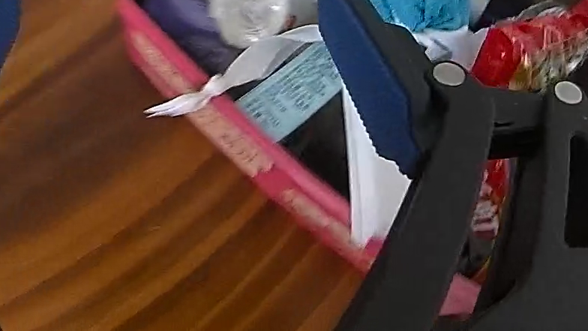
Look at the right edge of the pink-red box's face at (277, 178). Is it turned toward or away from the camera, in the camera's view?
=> toward
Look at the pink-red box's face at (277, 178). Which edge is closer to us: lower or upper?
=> upper
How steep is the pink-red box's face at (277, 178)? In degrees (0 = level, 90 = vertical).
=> 90 degrees
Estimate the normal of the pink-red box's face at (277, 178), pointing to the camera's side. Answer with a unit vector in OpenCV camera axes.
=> [-0.66, 0.69, -0.31]
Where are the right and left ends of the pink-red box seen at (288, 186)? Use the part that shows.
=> (377, 260) and (202, 105)
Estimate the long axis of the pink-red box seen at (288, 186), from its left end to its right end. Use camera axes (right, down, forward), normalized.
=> [0.72, 0.69, -0.01]
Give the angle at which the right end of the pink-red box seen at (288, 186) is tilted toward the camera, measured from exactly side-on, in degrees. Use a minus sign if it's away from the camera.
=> -1
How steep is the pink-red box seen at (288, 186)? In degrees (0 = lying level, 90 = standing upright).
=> 4 degrees
